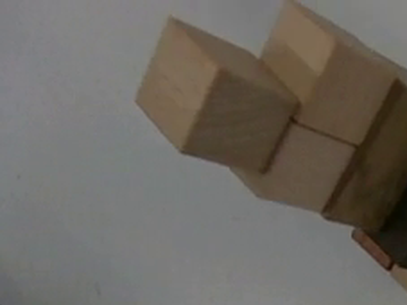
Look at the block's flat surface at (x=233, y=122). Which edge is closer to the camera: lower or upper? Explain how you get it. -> Normal (right, down, forward): x=0.40, y=0.46, z=-0.79
Result: upper
